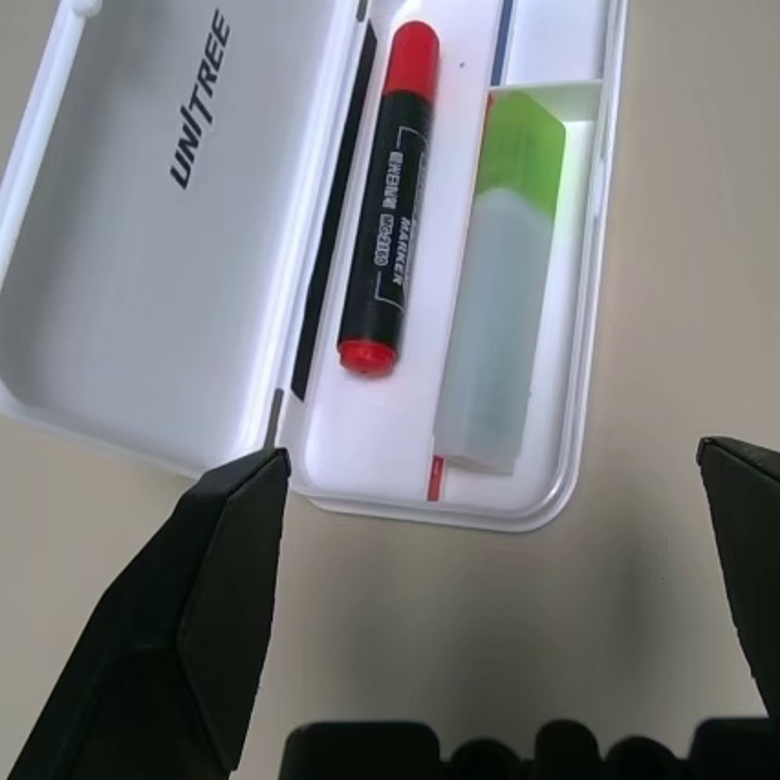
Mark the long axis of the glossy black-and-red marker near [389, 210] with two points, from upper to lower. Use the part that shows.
[420, 22] and [362, 375]
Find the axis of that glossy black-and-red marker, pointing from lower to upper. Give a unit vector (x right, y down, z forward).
(0.14, -0.94, 0.32)
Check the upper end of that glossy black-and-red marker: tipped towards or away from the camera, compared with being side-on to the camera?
away
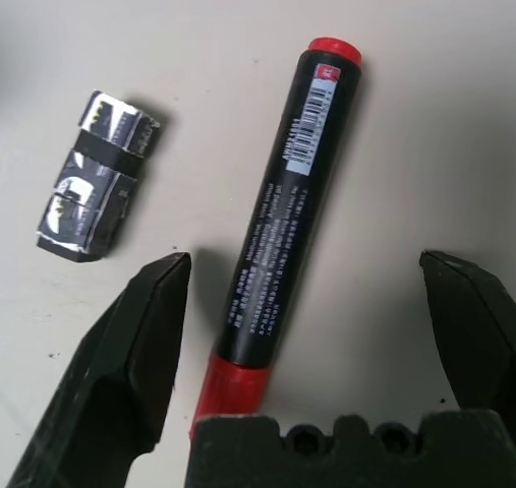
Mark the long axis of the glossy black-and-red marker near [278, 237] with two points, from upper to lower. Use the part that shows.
[336, 39] and [220, 431]
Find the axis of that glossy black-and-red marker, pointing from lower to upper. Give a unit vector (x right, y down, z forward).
(0.28, -0.96, -0.07)
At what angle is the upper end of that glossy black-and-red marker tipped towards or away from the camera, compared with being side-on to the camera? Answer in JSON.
{"direction": "towards", "degrees": 3}
